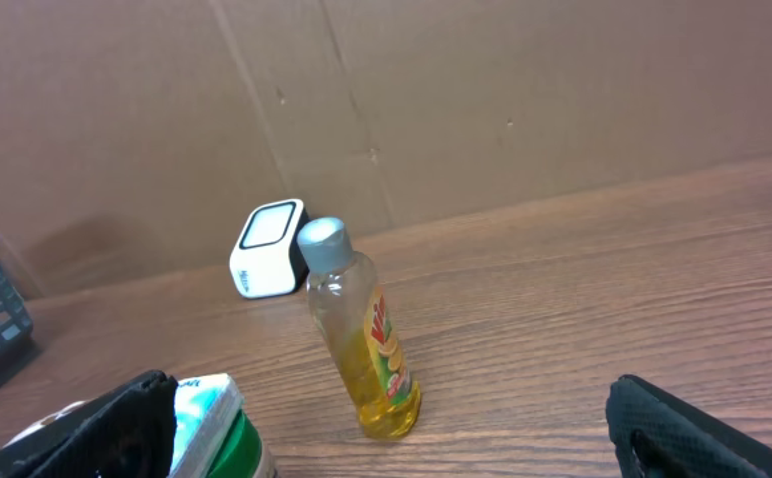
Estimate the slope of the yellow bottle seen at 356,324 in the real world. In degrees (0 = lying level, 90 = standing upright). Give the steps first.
Ends: lower 402,436; upper 313,220
Axis, upper to lower (right, down, forward): (0.31, 0.89, 0.32)
Up: (-0.29, -0.87, -0.40)
Result: 85 degrees
